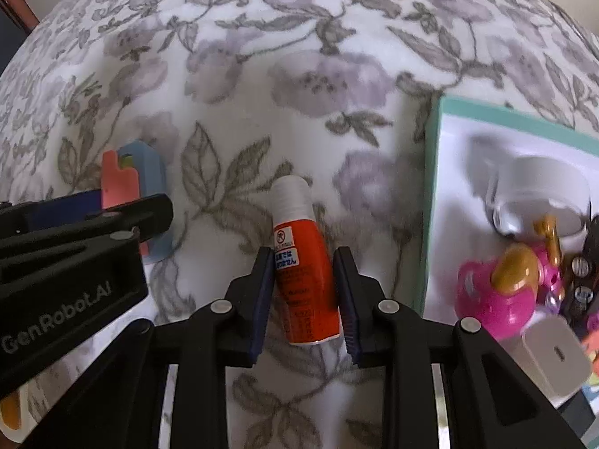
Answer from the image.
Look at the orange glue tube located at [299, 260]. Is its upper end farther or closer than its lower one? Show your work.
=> Ends: upper [283, 176]; lower [317, 344]
Axis, lower to upper (right, down, forward): x=-0.19, y=-0.92, z=0.34
Result: Farther
